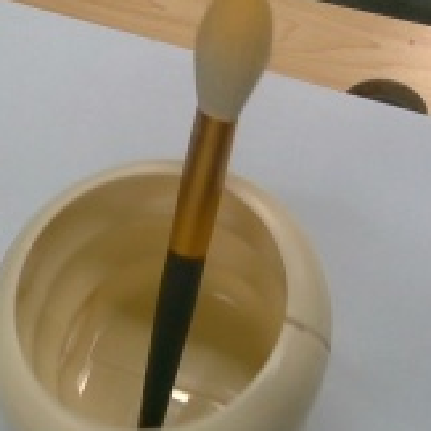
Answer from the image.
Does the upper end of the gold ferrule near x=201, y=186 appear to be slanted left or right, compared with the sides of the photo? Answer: Right
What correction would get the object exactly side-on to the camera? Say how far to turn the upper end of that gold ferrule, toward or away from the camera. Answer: Turn it away from the camera by 29 degrees
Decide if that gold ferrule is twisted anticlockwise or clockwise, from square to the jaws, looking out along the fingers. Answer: Clockwise
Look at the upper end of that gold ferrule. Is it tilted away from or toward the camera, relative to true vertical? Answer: Away
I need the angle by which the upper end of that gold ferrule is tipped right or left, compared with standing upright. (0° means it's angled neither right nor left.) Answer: Right by 18 degrees
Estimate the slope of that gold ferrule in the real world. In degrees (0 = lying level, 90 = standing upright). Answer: 60 degrees
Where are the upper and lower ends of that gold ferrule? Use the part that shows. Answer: x=217, y=116 and x=186, y=257
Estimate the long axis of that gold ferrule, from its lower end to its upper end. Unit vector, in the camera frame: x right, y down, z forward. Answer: (0.20, -0.83, -0.51)
